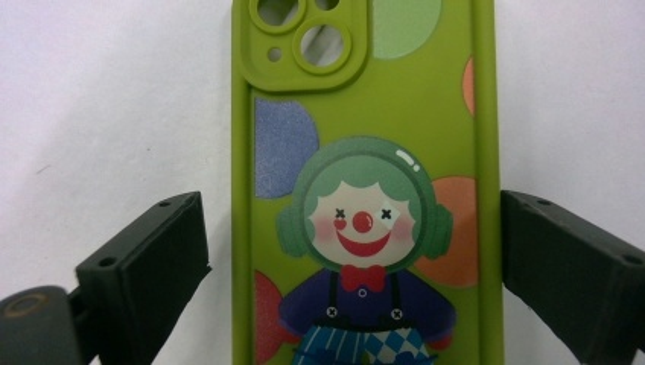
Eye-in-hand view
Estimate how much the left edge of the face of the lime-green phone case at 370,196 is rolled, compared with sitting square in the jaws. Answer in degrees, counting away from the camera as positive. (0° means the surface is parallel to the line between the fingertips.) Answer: 9
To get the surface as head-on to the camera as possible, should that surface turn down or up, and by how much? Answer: turn it down by 2 degrees
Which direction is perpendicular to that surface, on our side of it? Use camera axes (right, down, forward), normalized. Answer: [-0.15, -0.08, -0.99]
